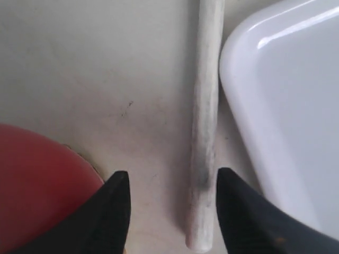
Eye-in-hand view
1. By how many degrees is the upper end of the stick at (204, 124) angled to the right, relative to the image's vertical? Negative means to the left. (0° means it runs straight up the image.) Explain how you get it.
Ends: upper (212, 0); lower (197, 252)
Result: 3
